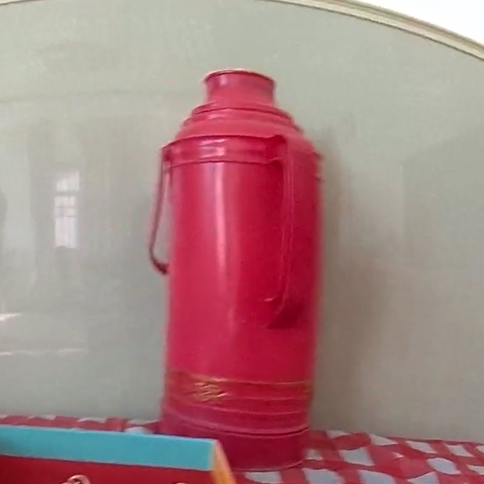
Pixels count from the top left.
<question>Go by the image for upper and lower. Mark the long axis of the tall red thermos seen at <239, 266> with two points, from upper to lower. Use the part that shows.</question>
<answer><227, 69> and <229, 467></answer>
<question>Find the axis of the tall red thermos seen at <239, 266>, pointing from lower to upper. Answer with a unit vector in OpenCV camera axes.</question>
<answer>x=0.02, y=-1.00, z=0.03</answer>
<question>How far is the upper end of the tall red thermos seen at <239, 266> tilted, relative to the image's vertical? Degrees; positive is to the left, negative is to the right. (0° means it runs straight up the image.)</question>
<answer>0</answer>
